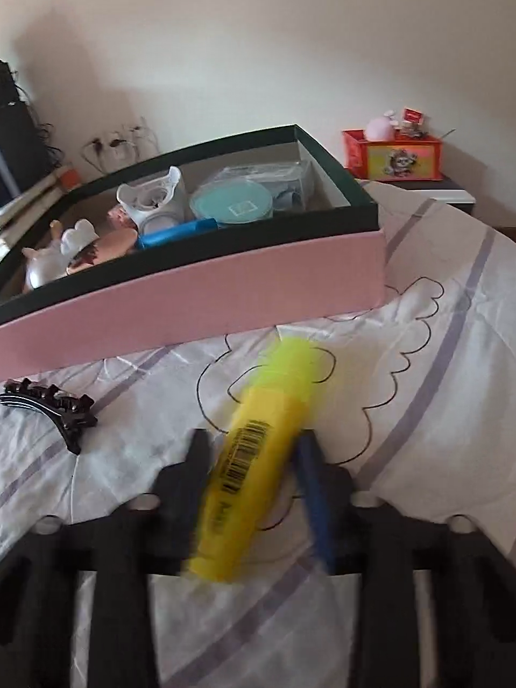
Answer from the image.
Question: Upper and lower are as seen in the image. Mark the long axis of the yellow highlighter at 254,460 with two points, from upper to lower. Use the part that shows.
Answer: 302,338 and 203,578

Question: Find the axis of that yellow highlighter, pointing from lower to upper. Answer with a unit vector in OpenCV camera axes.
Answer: [0.36, -0.81, 0.46]

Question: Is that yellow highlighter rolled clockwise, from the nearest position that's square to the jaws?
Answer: Yep

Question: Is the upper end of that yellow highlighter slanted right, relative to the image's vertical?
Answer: Yep

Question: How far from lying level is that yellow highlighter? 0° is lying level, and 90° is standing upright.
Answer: 8°

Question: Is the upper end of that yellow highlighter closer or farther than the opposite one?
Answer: Farther

